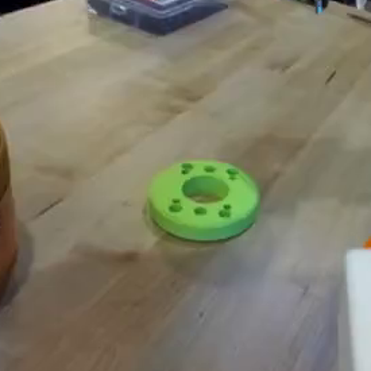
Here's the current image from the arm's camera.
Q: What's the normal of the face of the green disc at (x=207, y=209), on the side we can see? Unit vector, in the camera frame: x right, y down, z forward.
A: x=0.01, y=-0.79, z=-0.62
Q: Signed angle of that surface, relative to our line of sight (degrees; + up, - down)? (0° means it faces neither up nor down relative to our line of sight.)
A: 49
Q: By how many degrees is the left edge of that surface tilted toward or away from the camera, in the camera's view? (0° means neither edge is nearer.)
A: toward the camera by 3°
